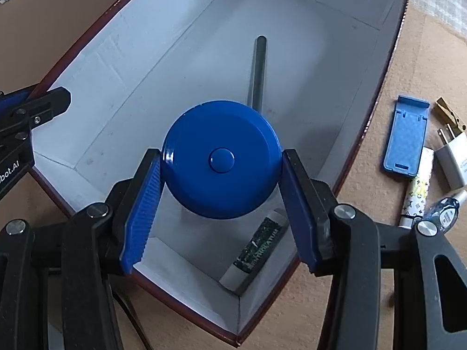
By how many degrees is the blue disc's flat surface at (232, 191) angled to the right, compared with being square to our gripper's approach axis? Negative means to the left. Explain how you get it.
Normal (right, down, forward): [0.02, 0.05, -1.00]
Fingers: [-0.05, -0.55, 0.83]
Result: -2
